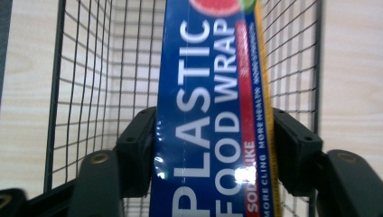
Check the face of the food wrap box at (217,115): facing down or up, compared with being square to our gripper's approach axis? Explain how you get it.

Normal (right, down, forward): [-0.04, -0.28, -0.96]
Fingers: [0.00, -0.30, 0.95]
Result: up

